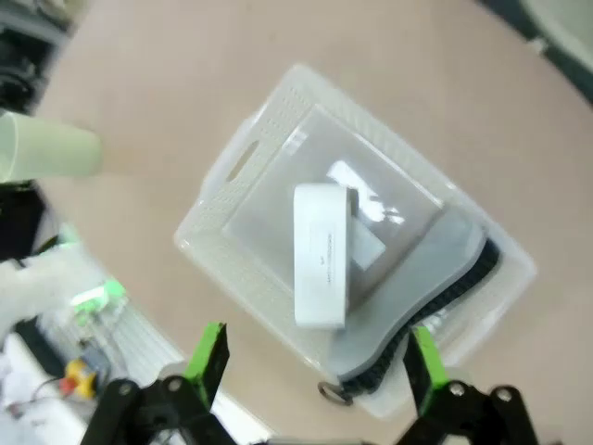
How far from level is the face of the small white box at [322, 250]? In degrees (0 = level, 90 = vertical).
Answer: 6 deg
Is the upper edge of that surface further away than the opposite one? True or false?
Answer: False
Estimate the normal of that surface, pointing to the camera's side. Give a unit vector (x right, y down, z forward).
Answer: (-0.16, 0.08, -0.98)
